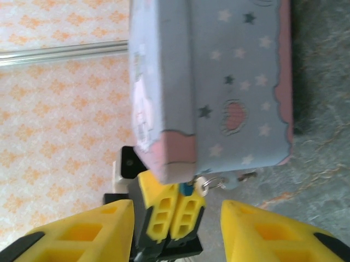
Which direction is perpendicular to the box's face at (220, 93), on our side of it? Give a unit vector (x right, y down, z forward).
x=0.21, y=0.09, z=-0.97
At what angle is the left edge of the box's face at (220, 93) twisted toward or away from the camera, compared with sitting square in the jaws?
toward by 13°
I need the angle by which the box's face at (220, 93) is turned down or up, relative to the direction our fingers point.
up by 21°
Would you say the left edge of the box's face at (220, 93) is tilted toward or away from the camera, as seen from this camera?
toward
